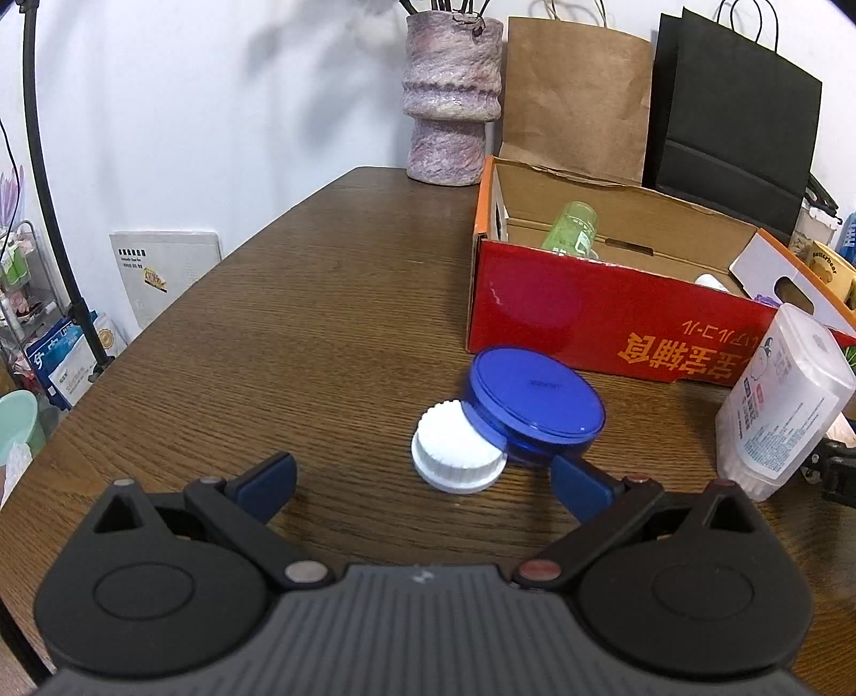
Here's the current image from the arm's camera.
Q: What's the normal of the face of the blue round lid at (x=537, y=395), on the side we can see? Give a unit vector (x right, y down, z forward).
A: x=0.19, y=-0.79, z=-0.58
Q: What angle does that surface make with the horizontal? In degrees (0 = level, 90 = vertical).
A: 9 degrees
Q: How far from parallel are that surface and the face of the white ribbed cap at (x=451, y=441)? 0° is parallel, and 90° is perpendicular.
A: 9 degrees
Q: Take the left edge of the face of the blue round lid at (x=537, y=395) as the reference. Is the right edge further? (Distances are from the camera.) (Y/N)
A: Y
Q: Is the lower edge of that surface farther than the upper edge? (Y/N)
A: N
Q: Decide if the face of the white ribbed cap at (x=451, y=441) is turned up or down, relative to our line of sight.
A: up
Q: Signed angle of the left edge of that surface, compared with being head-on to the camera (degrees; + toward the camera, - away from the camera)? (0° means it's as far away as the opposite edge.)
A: 7
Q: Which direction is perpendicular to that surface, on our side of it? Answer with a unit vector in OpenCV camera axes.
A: x=0.05, y=-0.76, z=-0.65
